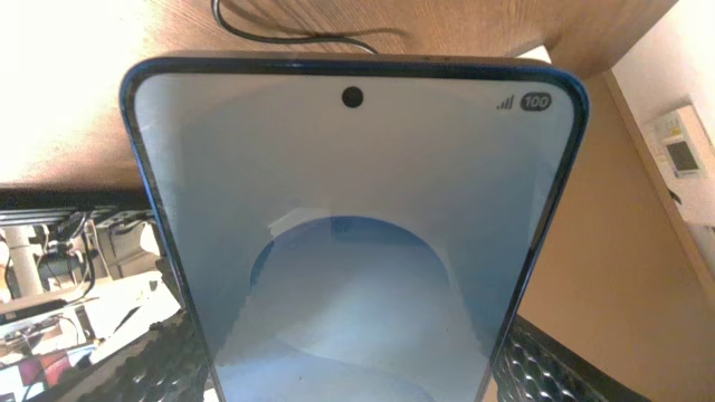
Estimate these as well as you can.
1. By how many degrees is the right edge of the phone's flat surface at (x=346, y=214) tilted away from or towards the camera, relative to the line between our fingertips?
Away from the camera by 1°.
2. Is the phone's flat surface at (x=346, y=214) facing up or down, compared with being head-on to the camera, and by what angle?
Down by 31°.
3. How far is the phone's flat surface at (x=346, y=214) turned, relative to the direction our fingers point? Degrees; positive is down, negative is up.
3
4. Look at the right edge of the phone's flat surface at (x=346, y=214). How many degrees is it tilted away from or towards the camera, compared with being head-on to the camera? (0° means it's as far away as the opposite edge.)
Towards the camera by 1°.
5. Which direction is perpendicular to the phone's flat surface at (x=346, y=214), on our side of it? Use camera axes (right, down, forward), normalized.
x=0.00, y=0.48, z=-0.88
